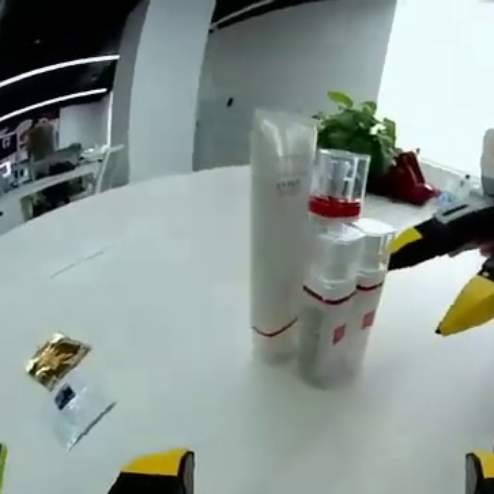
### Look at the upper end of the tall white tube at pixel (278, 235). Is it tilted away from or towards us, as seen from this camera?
Towards.

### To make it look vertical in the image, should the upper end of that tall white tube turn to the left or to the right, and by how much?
Turn it 2° left.

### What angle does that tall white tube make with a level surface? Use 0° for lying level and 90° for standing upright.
87°.

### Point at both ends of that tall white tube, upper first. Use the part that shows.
(287, 111) and (276, 361)

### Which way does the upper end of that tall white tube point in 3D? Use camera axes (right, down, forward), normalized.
[-0.02, -0.94, -0.35]

